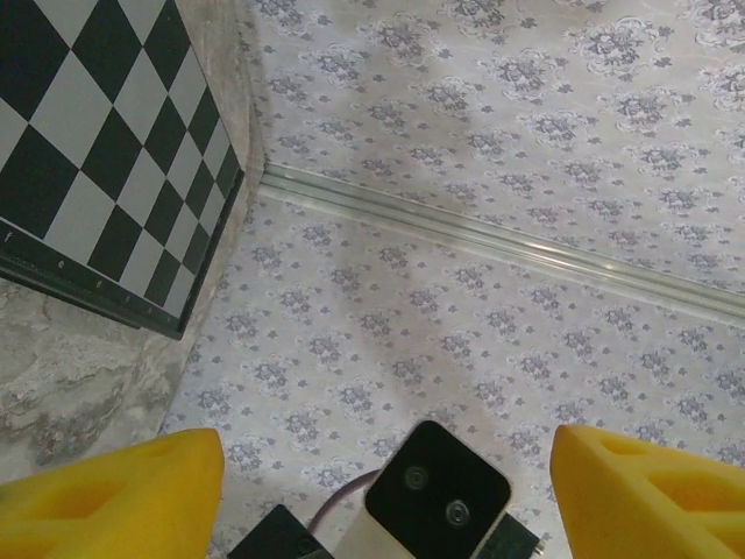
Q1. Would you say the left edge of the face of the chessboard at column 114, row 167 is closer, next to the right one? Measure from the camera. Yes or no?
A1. yes

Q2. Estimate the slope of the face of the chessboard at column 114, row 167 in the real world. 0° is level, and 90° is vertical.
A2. 0°

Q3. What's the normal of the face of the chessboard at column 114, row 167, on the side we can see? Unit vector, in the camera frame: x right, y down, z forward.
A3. (0.96, 0.27, 0.00)

